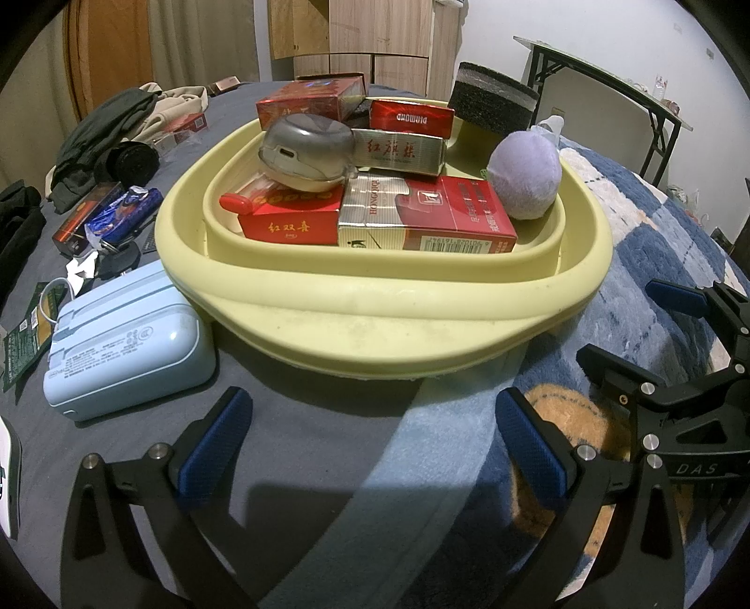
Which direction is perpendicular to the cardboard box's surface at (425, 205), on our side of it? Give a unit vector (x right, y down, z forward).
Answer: [0.03, -0.54, -0.84]
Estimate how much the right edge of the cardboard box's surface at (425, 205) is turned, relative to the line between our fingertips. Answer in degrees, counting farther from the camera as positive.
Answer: 0
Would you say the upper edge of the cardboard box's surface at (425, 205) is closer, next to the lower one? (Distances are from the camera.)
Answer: No.
